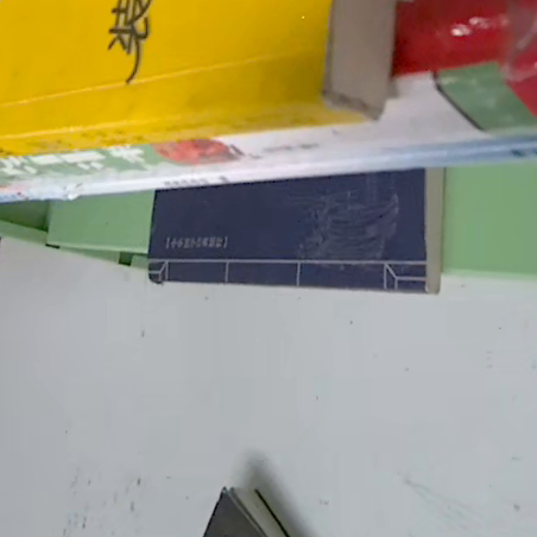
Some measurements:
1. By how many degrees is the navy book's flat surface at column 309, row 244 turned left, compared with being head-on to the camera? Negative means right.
43
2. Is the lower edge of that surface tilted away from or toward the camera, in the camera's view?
Toward the camera.
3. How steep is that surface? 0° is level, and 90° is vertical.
4 degrees.
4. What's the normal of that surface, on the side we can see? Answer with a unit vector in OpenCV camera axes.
x=-0.72, y=-0.10, z=-0.69
